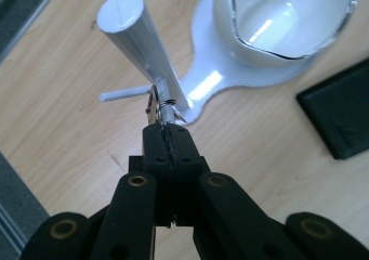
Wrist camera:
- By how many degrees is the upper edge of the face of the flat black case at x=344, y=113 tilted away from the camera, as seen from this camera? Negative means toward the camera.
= 6
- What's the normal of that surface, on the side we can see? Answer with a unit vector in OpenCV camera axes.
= (-0.06, -0.03, -1.00)
